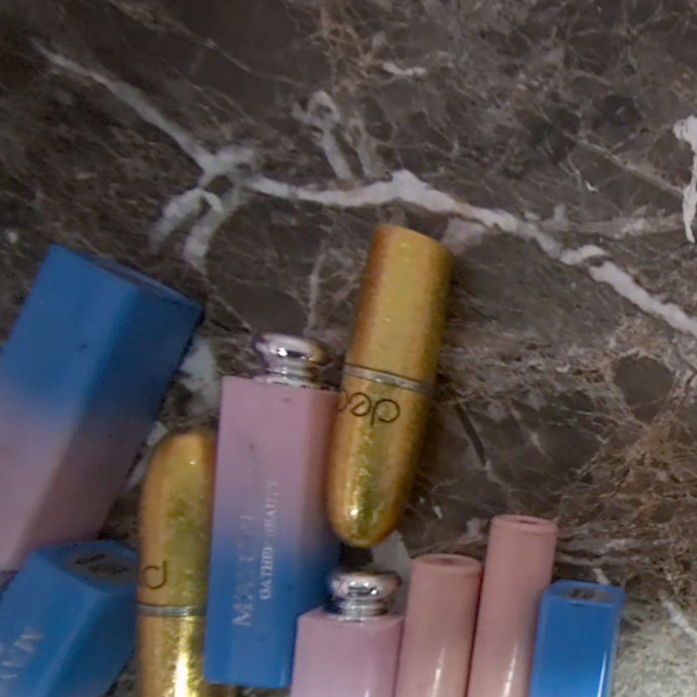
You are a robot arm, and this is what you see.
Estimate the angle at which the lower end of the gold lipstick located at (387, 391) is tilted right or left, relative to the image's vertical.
11 deg left
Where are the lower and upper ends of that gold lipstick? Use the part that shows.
(355, 546) and (419, 233)
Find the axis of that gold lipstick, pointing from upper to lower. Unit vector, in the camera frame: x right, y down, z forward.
[-0.23, 0.97, -0.01]
